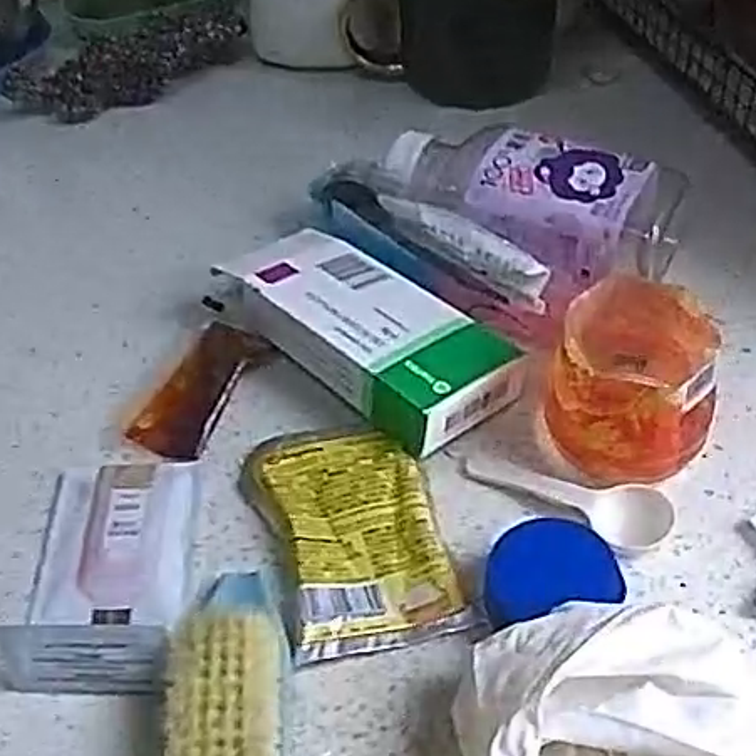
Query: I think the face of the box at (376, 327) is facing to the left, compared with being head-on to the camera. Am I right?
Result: no
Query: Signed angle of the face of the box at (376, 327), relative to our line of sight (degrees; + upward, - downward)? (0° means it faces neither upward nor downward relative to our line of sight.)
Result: 54
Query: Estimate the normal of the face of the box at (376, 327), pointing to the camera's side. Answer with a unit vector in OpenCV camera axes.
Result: [0.08, -0.77, -0.63]
